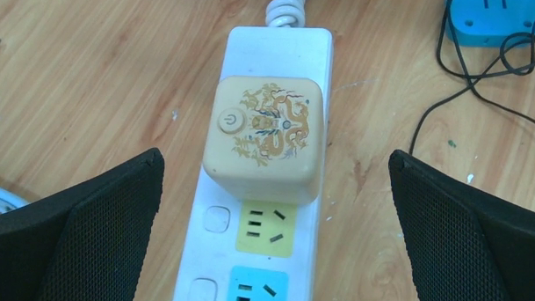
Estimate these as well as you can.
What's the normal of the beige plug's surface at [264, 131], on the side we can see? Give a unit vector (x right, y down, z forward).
[-0.14, -0.29, -0.95]
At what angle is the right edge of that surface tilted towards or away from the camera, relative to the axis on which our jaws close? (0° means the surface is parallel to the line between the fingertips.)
7° towards
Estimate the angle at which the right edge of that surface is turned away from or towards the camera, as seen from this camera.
9° towards
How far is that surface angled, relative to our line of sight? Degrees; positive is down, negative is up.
-20
